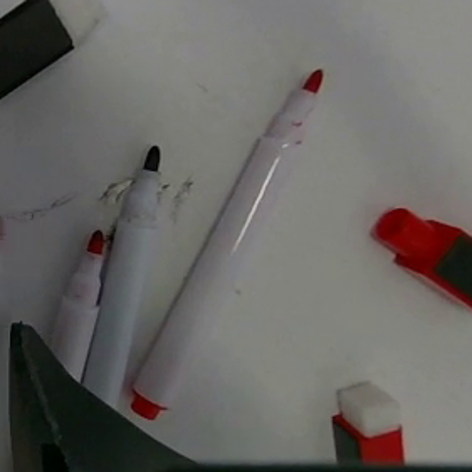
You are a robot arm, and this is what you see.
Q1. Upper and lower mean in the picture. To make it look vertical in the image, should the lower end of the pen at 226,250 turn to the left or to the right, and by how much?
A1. turn it right by 27 degrees

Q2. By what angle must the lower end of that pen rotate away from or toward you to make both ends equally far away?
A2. turn it toward me by 5 degrees

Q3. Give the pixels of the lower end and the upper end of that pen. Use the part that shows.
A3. 140,416 and 317,70

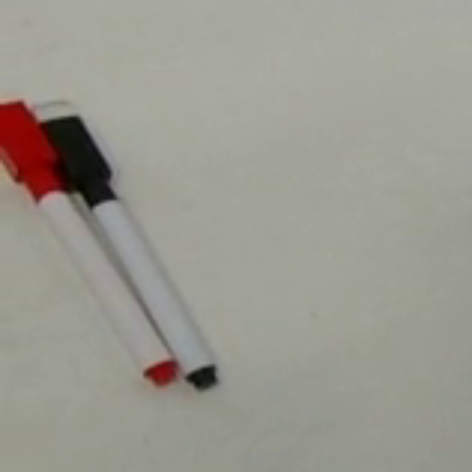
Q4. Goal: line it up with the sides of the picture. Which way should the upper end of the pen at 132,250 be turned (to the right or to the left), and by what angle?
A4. turn it right by 30 degrees

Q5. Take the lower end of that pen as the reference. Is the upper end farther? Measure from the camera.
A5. yes

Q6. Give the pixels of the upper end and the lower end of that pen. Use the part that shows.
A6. 47,103 and 210,386

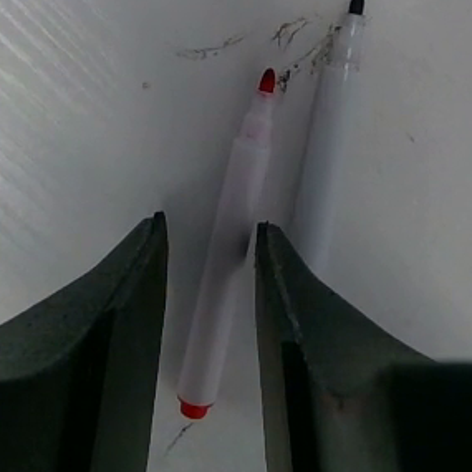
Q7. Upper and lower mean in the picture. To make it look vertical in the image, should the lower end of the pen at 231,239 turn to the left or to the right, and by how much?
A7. turn it right by 13 degrees

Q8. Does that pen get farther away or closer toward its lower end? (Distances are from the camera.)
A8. farther away

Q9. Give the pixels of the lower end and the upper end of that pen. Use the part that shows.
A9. 190,418 and 269,69

